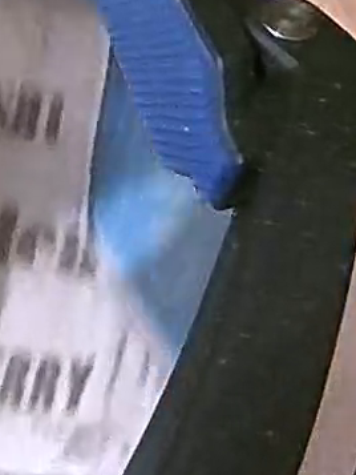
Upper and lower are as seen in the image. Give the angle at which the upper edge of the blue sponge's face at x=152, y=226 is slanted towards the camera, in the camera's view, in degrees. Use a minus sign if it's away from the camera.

-19

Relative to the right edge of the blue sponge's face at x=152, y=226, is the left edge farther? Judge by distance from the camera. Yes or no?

no

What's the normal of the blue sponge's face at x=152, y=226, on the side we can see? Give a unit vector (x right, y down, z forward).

x=0.23, y=-0.31, z=-0.92

